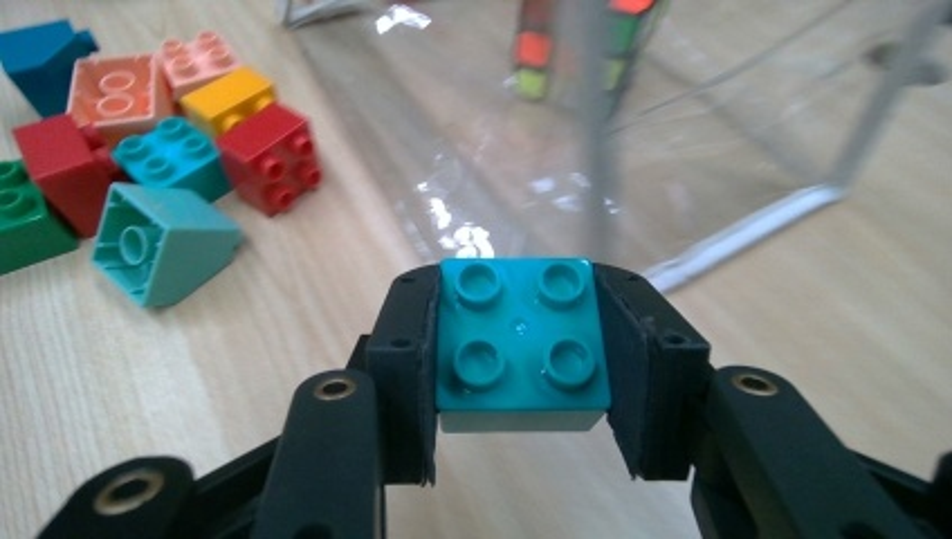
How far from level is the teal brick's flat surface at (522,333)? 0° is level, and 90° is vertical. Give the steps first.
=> Normal (right, down, forward): (0.02, -0.53, -0.85)
Up: (0.08, -0.57, -0.82)
Result: 4 deg
